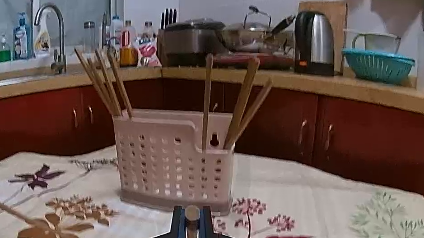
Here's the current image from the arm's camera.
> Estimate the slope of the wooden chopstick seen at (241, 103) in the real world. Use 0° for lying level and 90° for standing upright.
65 degrees
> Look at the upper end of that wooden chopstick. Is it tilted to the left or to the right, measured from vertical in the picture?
right
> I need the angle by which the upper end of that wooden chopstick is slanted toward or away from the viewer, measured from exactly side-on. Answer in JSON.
{"direction": "toward", "degrees": 30}
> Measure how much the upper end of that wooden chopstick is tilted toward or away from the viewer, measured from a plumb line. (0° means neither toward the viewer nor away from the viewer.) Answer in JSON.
{"direction": "toward", "degrees": 20}
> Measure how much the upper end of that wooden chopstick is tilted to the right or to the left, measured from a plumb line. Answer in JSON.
{"direction": "right", "degrees": 15}
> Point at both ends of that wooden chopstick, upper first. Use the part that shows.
(256, 57) and (225, 149)
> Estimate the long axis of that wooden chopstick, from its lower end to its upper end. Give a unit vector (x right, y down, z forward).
x=0.23, y=-0.80, z=-0.55
